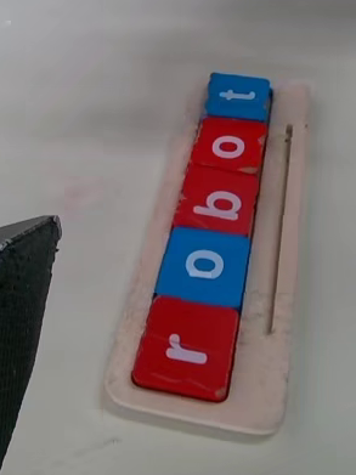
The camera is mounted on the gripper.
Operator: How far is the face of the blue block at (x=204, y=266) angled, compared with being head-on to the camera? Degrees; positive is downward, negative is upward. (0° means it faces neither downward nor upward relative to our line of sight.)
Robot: -30
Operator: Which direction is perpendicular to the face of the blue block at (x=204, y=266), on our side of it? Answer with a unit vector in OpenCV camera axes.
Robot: (-0.05, -0.55, -0.83)
